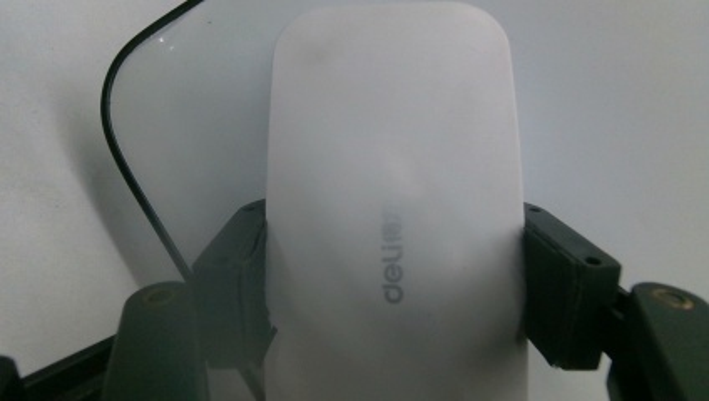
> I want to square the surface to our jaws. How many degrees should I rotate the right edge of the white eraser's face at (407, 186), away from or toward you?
Turn it toward me by 2°.
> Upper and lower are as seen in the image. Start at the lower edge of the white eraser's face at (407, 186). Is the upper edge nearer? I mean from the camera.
No.
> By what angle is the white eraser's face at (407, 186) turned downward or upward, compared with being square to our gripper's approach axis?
Up by 28°.
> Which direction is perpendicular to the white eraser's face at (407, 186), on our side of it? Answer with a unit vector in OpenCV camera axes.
[0.04, -0.17, -0.99]
